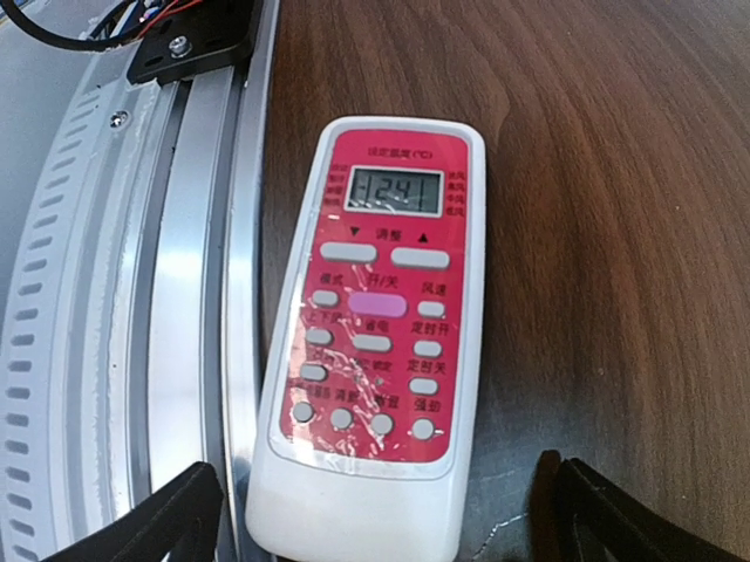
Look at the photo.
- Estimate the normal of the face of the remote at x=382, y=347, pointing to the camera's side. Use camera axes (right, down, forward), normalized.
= (-0.08, -0.33, -0.94)
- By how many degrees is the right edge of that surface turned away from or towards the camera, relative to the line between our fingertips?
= 3° towards
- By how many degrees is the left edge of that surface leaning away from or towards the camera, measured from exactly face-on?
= 4° away
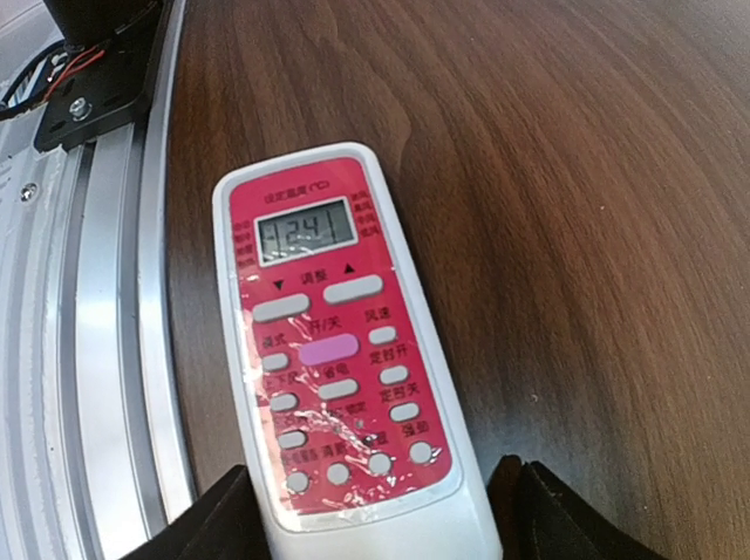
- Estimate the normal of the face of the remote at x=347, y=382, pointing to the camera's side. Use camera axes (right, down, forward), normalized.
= (-0.05, -0.42, -0.91)
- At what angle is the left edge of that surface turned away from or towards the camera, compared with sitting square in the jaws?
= 1° away
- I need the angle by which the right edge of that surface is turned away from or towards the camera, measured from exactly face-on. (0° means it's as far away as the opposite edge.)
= 7° towards
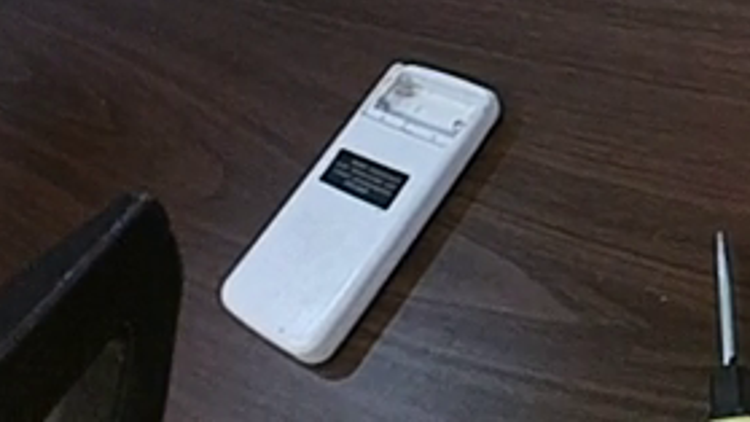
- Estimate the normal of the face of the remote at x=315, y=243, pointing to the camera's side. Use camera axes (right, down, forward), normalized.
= (-0.41, -0.50, -0.76)
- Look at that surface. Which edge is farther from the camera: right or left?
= left
